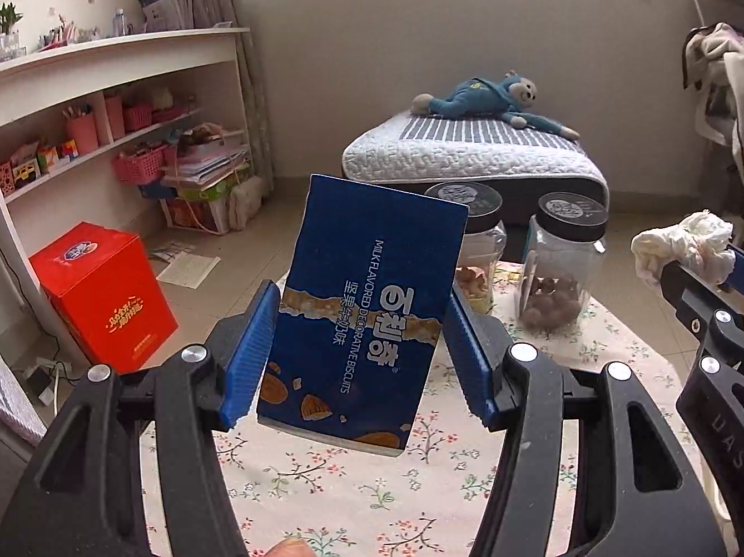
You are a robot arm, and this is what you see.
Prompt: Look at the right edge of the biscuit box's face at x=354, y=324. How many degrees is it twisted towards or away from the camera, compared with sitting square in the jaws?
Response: towards the camera by 5 degrees

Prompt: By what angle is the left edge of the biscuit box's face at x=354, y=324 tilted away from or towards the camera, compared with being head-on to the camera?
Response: away from the camera by 5 degrees

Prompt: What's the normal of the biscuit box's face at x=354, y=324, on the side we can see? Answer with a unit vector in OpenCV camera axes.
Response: x=-0.03, y=0.04, z=-1.00

